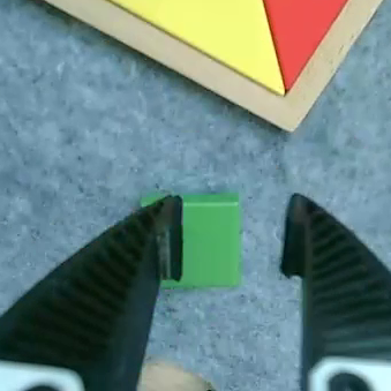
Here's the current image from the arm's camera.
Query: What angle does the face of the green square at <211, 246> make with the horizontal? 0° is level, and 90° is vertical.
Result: 3 deg
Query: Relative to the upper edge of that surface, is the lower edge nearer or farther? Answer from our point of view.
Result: Farther
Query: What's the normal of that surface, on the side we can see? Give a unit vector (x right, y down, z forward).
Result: x=-0.01, y=0.38, z=-0.92
